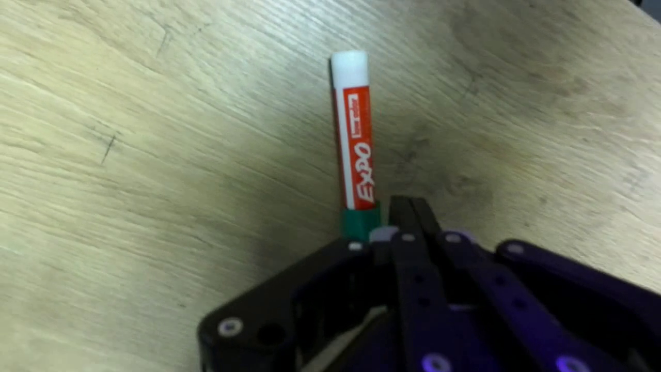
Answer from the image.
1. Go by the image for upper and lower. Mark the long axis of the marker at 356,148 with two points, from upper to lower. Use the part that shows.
349,50 and 362,240
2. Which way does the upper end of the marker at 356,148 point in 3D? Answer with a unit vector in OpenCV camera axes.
x=-0.08, y=-0.98, z=-0.18
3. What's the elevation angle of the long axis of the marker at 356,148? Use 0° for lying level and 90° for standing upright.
5 deg.
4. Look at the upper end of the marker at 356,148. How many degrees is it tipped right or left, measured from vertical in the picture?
4 deg left.
